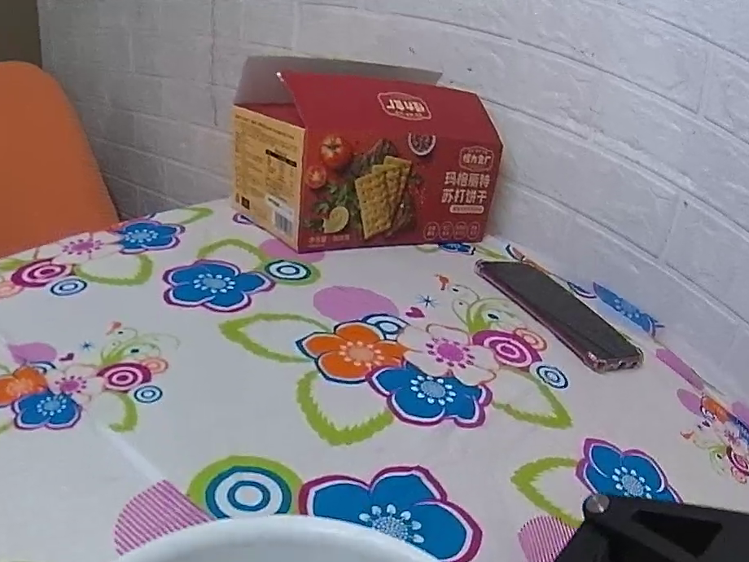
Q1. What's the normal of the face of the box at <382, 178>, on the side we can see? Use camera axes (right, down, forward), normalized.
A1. x=0.58, y=0.42, z=-0.70

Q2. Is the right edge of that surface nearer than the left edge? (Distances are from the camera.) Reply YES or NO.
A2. NO

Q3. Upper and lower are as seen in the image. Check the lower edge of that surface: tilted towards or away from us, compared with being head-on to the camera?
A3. away

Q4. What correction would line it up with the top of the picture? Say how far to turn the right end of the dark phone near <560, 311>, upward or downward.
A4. turn it 37° up

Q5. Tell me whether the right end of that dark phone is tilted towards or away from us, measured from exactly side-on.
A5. towards

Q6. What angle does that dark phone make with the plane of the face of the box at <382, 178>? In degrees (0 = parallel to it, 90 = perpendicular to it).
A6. 88°

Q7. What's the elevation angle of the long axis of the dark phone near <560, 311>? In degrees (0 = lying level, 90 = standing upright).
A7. 0°

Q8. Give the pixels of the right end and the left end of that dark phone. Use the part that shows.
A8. <635, 373> and <481, 256>

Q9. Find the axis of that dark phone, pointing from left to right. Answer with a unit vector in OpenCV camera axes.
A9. x=0.60, y=0.43, z=-0.68

